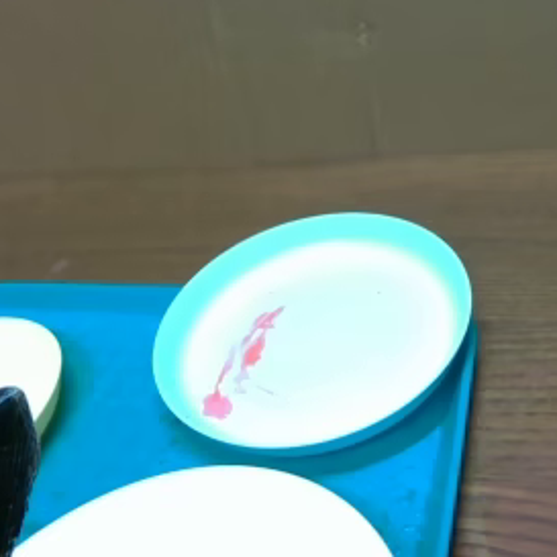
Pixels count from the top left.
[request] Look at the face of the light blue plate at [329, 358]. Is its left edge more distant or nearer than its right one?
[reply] More distant
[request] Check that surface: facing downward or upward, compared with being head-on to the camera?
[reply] Up
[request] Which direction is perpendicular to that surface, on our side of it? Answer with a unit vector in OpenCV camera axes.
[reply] (-0.24, -0.77, -0.59)
